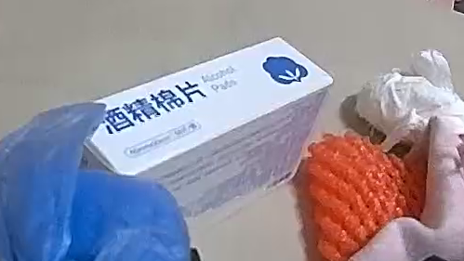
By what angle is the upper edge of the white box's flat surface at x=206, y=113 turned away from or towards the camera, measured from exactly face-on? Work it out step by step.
Normal (right, down, forward): [0.29, -0.70, -0.66]
Result: away from the camera by 48°

